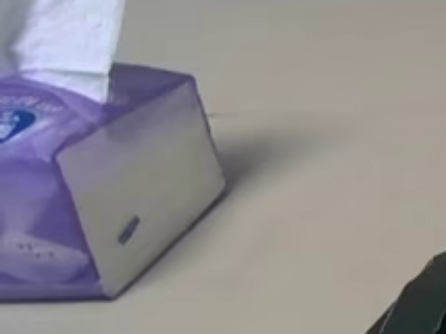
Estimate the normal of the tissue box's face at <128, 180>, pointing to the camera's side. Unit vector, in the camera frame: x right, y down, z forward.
x=0.85, y=-0.08, z=-0.53

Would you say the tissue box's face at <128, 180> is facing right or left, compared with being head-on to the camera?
right

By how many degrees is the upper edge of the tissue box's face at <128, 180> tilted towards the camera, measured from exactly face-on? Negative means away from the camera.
-8

